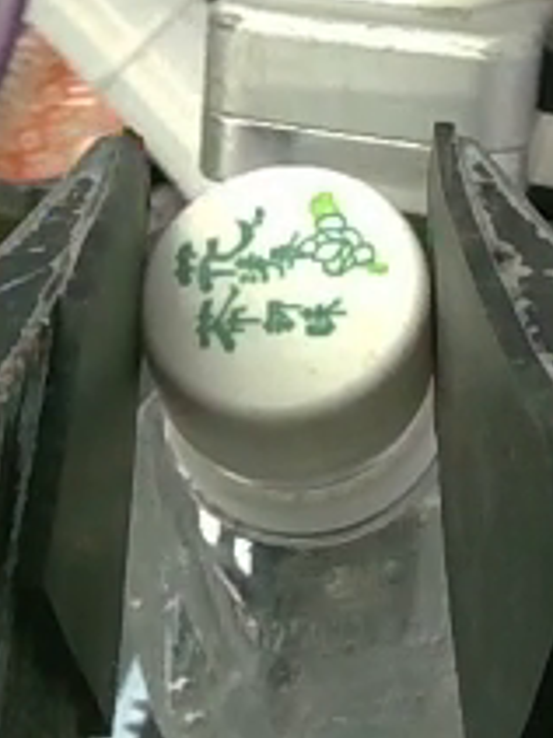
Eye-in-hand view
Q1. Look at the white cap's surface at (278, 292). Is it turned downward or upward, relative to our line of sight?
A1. Up

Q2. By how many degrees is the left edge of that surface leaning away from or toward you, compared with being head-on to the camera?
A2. 3° away

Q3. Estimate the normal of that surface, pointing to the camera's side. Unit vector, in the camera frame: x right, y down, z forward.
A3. [-0.05, -0.37, -0.93]

